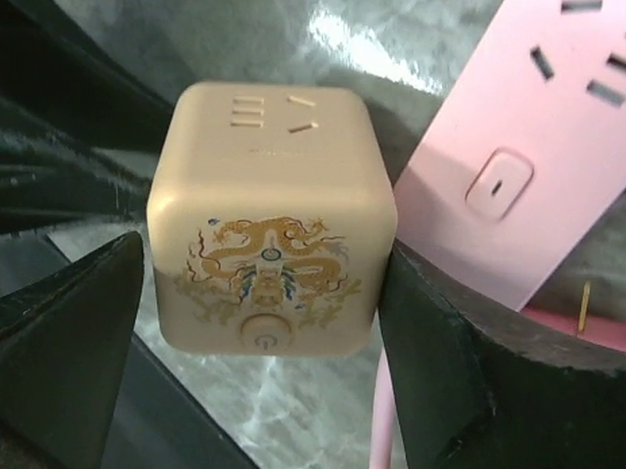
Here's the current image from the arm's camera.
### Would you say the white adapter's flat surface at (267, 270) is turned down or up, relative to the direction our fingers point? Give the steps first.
Normal (right, down, forward): (0.05, 0.59, -0.81)
Fingers: (-0.03, -0.83, 0.56)
Result: up

